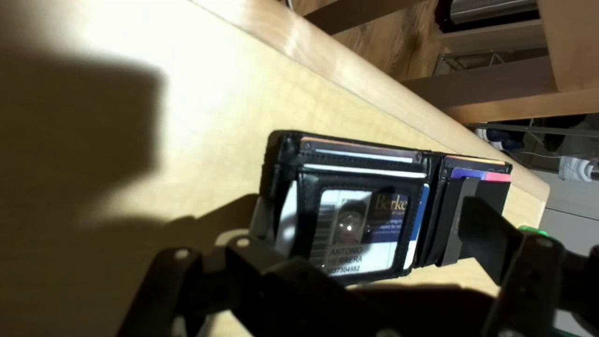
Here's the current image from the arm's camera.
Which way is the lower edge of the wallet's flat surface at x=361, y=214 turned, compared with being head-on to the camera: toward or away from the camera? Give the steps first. Normal (right, down, forward): x=0.53, y=0.19, z=-0.83
Result: away
